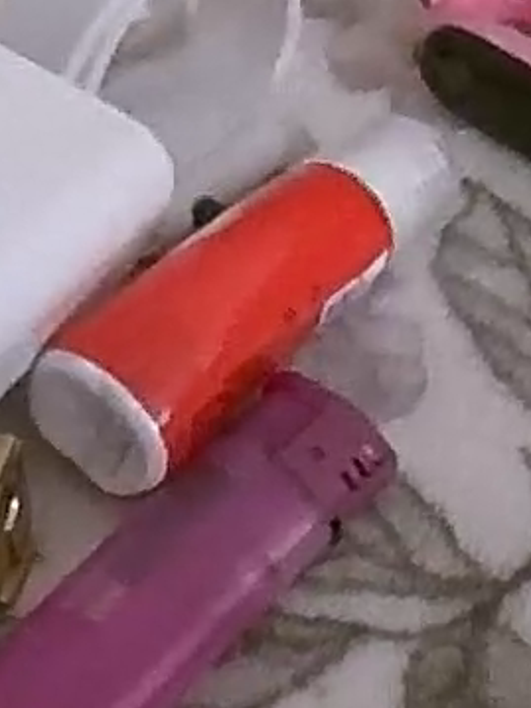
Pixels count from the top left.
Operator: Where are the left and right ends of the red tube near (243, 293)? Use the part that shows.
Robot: (54, 452) and (439, 146)
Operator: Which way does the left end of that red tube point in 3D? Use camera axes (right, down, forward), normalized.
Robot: x=-0.60, y=0.53, z=-0.60
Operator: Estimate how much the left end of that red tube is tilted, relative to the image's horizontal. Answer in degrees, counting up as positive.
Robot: -38
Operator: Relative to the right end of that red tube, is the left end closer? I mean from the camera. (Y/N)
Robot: Y
